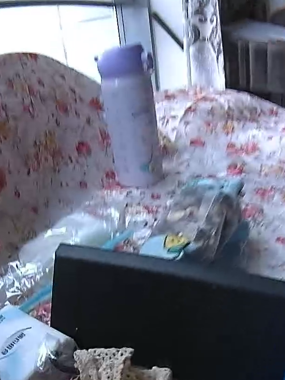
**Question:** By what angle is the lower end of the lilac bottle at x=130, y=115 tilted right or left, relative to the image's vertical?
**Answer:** 8° right

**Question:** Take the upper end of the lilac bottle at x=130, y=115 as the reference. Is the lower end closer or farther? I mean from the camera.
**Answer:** Farther

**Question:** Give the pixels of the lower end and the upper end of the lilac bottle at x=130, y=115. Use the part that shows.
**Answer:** x=140, y=186 and x=121, y=45

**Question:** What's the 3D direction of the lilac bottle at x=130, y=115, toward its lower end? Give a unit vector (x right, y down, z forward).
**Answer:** (0.11, 0.89, 0.44)

